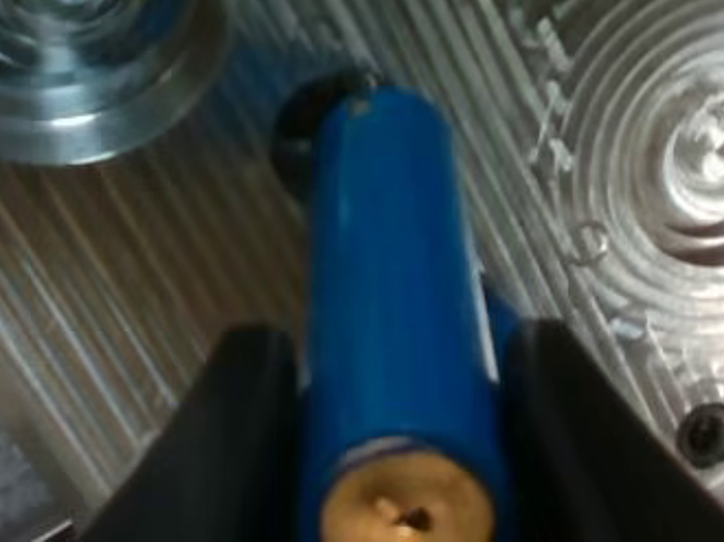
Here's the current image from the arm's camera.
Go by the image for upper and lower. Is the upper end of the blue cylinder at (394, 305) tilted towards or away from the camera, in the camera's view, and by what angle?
62 deg away from the camera.
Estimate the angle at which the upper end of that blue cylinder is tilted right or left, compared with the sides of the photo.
4 deg left.
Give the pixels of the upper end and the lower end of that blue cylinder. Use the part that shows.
(380, 89) and (408, 538)
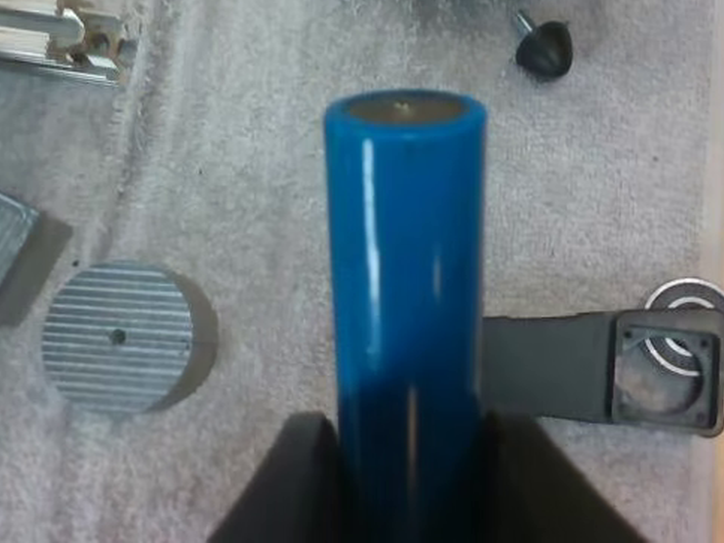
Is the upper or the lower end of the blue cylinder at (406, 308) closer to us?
The upper end.
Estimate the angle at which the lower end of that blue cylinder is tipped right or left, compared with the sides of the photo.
1 deg right.
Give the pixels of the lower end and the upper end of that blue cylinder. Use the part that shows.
(410, 542) and (402, 90)
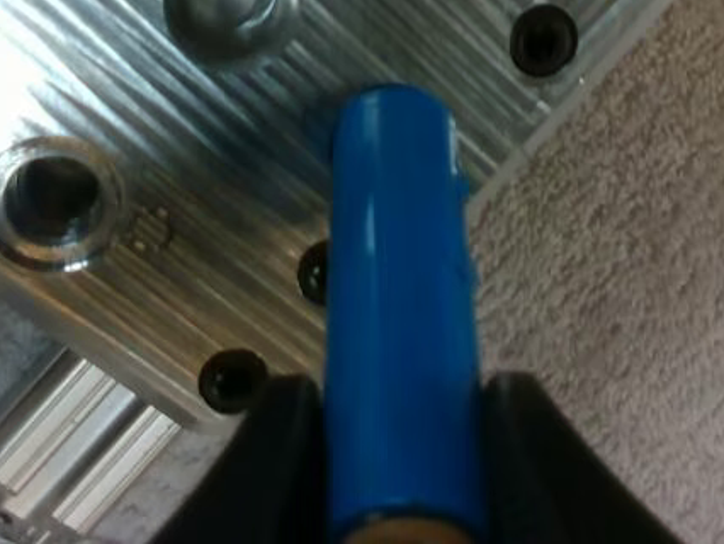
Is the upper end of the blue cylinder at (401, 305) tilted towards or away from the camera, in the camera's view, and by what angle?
48 deg away from the camera.
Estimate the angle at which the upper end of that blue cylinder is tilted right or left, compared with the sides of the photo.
1 deg left.
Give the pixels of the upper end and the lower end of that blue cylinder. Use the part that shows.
(398, 87) and (405, 539)
